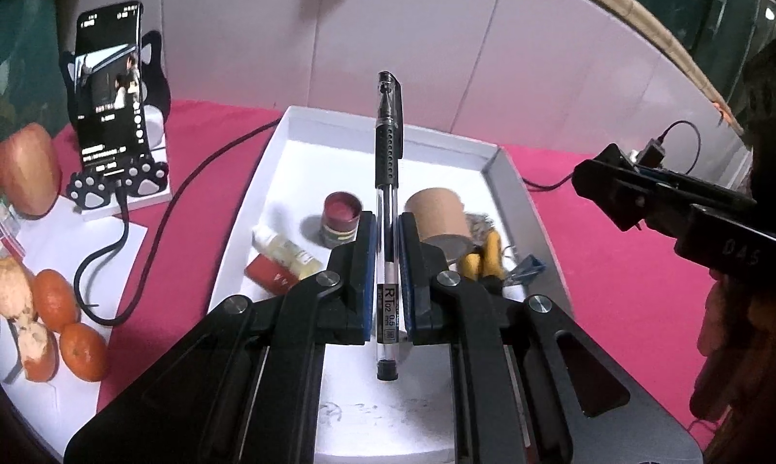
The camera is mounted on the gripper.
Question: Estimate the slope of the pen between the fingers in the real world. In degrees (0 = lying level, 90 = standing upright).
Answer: 22°

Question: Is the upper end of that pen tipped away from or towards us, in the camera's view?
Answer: away from us

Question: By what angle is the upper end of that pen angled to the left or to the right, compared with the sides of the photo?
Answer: 0°

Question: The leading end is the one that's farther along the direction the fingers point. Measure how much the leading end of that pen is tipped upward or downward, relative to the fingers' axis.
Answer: 45° upward

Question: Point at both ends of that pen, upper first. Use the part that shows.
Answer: [388, 71] and [387, 380]

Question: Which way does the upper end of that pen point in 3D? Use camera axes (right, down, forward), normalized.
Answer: x=0.00, y=-0.97, z=0.24

